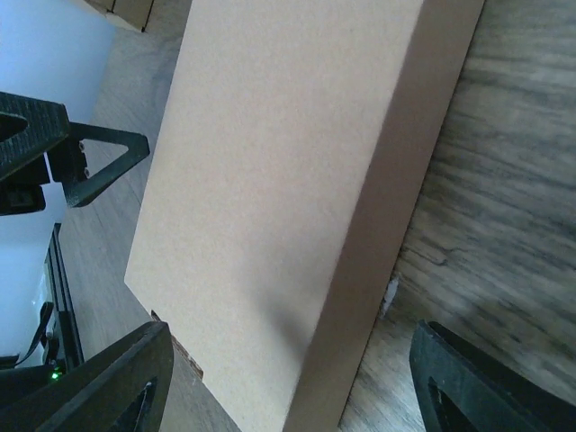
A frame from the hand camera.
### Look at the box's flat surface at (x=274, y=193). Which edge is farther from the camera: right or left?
The left edge

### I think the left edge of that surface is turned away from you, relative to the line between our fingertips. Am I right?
Yes

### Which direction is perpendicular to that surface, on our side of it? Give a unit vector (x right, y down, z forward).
[-0.69, -0.12, -0.72]

